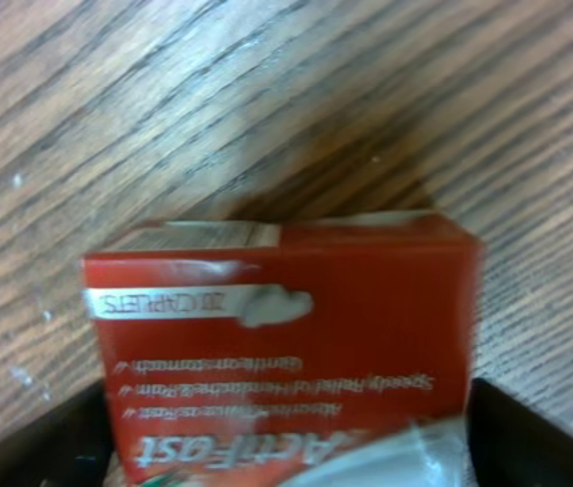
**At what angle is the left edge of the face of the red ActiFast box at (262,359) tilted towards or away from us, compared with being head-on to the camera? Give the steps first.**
Normal (right, down, forward): (-0.06, 0.27, -0.96)
Result: Away from us by 7°

